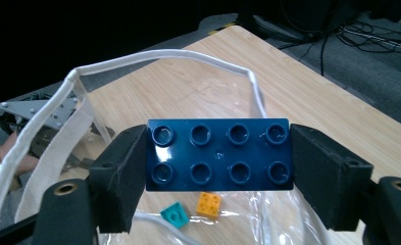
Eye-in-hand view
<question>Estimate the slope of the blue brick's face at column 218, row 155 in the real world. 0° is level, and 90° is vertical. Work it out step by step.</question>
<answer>Normal (right, down, forward): x=-0.03, y=-0.19, z=-0.98
Up: x=-0.04, y=-0.59, z=-0.80
Result: 26 deg</answer>
